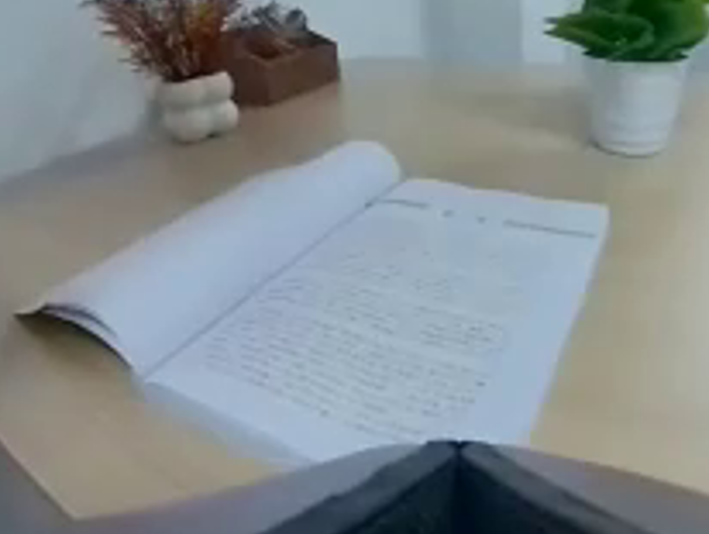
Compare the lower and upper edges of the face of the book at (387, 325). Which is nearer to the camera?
lower
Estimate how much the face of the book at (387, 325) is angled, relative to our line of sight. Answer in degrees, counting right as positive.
-9
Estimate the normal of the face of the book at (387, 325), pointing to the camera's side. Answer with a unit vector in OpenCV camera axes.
(-0.12, -0.84, -0.53)
